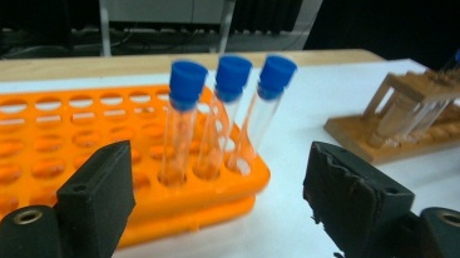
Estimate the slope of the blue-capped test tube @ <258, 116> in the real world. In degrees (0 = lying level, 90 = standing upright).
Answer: 88°
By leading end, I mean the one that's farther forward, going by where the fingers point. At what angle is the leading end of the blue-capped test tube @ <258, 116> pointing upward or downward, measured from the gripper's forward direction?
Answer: Downward by 64°
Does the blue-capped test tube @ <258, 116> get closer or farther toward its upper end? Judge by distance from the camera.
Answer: Closer
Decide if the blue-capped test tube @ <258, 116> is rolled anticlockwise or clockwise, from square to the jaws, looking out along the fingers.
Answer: Clockwise
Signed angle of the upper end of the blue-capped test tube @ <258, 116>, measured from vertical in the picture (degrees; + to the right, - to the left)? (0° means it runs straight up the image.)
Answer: 23
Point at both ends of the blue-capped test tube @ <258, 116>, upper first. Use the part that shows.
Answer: <283, 57> and <235, 172>
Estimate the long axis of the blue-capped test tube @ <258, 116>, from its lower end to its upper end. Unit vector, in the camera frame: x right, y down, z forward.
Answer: [0.25, -0.76, -0.60]
